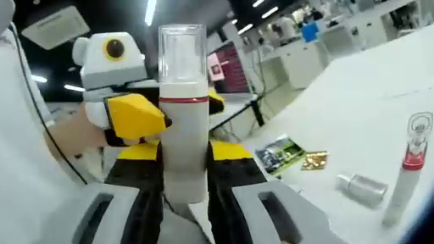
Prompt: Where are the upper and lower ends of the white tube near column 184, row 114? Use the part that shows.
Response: column 182, row 24 and column 187, row 202

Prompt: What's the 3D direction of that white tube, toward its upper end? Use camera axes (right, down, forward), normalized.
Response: x=0.00, y=-0.96, z=-0.28

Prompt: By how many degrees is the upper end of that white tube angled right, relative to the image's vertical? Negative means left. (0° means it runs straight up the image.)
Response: -2

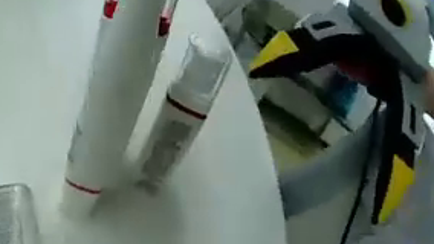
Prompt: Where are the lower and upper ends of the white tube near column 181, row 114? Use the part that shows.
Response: column 141, row 186 and column 216, row 41

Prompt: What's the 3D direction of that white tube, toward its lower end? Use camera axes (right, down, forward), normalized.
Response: x=-0.51, y=0.76, z=0.39

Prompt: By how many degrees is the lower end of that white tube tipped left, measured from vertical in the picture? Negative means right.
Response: 27

